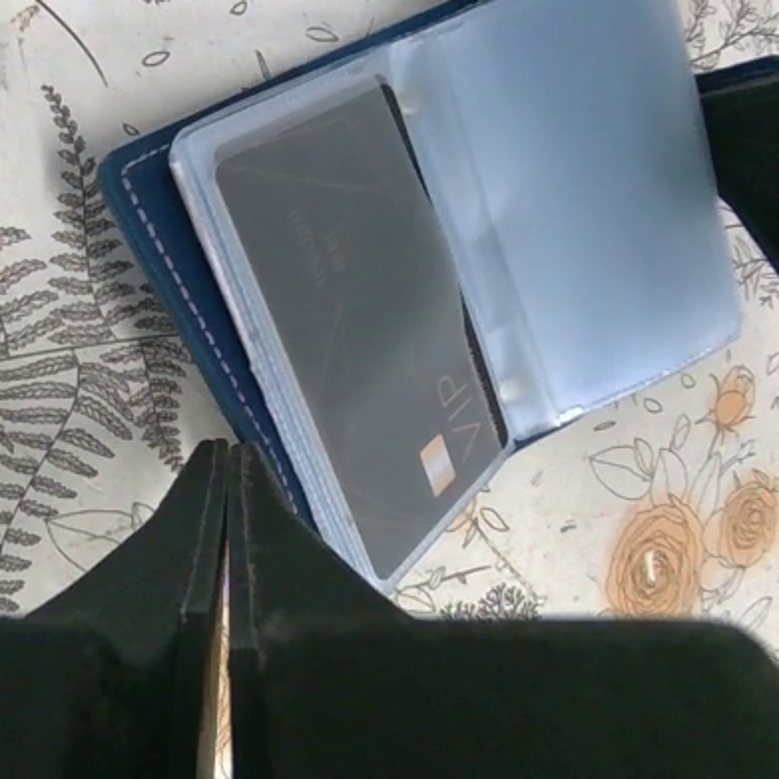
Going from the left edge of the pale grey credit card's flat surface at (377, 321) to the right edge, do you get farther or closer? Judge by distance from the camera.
farther
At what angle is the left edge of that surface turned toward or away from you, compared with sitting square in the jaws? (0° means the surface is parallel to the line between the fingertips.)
36° toward
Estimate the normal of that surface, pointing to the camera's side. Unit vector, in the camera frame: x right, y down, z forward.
(0.72, 0.05, -0.69)
